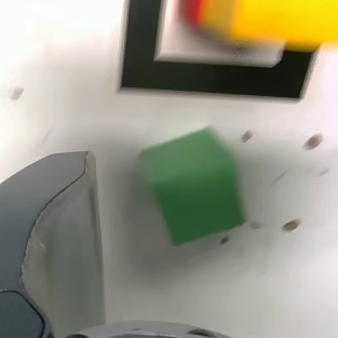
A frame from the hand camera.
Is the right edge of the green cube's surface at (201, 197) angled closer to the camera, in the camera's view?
no
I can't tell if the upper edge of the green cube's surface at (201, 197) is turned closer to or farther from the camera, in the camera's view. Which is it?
closer to the camera
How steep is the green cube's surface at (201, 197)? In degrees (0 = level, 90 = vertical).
1°
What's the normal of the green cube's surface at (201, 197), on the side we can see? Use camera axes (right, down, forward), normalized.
[0.16, 0.42, -0.89]
